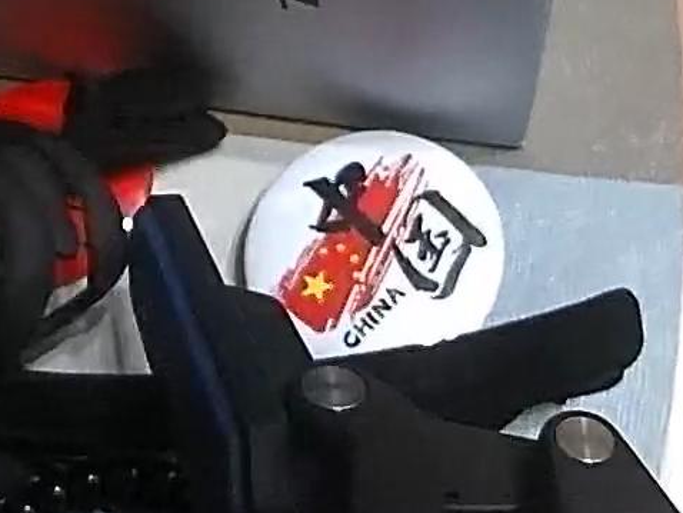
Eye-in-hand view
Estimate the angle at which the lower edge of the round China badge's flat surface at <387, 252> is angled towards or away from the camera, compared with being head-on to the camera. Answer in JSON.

{"direction": "towards", "degrees": 20}

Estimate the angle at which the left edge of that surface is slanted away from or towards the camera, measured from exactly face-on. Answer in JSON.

{"direction": "towards", "degrees": 5}

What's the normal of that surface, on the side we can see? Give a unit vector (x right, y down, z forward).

(0.04, -0.34, -0.94)

